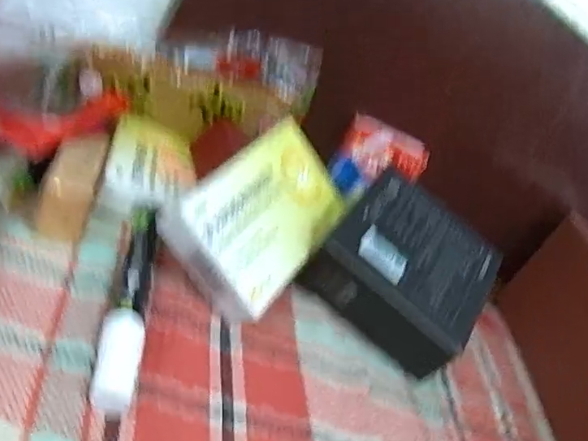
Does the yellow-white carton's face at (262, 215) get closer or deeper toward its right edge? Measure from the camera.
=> Deeper
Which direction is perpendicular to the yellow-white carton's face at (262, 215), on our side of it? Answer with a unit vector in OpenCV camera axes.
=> (0.73, -0.31, -0.61)
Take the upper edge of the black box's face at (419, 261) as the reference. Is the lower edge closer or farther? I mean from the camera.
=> Closer
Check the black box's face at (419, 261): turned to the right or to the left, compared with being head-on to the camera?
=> Right
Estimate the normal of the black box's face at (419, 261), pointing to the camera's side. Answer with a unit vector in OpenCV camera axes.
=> (0.41, -0.57, -0.71)
